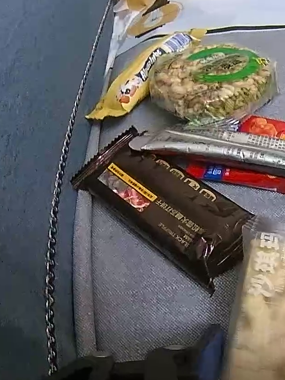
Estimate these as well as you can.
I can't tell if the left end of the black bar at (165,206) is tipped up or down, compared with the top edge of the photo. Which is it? Up
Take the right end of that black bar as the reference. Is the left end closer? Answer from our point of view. No
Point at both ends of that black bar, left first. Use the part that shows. (91,152) and (241,260)
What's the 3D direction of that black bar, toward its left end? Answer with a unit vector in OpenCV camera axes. x=-0.69, y=-0.49, z=0.53
